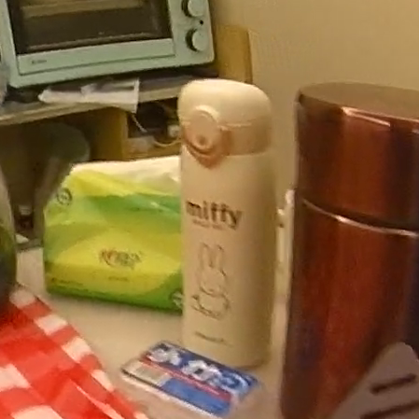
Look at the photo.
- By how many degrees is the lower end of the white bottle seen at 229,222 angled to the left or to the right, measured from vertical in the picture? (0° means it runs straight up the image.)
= 1 degree right
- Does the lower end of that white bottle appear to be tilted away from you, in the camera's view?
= yes
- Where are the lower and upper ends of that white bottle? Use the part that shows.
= 225,365 and 220,78
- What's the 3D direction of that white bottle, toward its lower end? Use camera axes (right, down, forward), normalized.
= [0.01, 0.95, 0.33]
